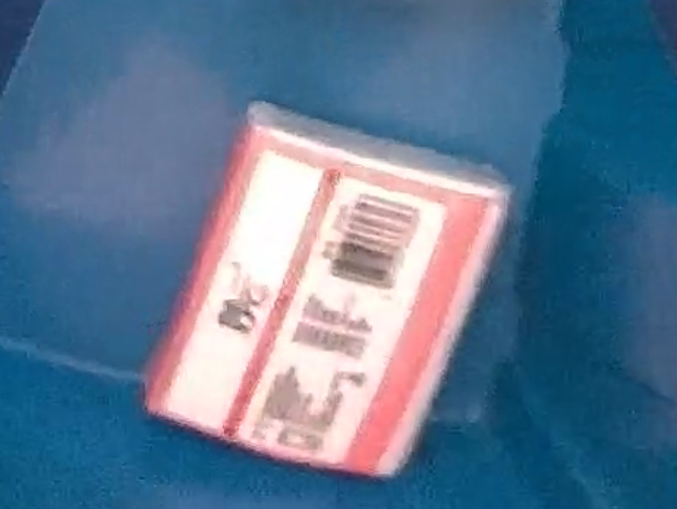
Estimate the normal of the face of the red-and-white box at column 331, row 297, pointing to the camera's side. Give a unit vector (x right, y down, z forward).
x=0.03, y=0.28, z=-0.96

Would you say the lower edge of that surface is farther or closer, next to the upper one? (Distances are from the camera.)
farther

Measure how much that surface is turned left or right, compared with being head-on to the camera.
1° right

